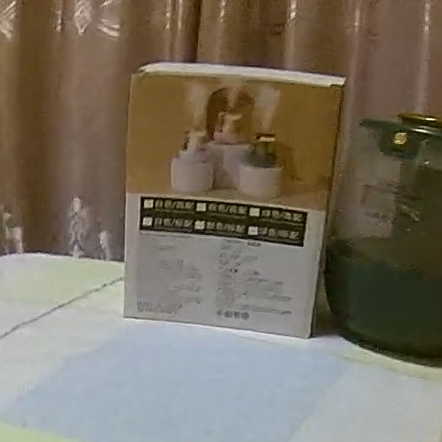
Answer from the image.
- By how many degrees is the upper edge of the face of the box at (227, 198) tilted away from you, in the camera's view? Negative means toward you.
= -7
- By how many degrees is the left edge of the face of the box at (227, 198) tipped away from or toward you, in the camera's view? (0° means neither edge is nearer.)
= away by 9°
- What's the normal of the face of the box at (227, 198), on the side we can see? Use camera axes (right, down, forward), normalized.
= [-0.17, 0.15, -0.97]
